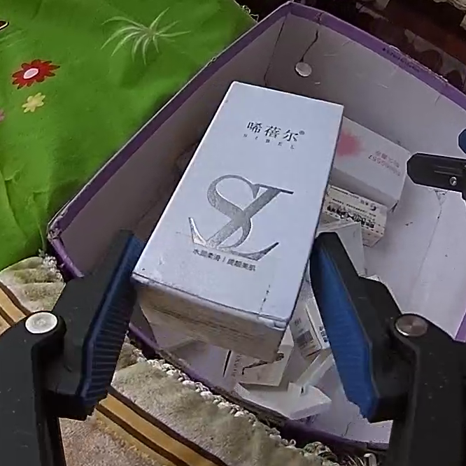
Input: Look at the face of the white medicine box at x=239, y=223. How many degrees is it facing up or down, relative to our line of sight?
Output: Up by 31°.
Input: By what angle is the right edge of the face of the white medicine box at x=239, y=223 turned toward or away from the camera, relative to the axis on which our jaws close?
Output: 0°.
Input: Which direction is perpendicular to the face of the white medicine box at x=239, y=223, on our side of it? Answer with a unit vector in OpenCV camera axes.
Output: [0.03, -0.49, -0.87]
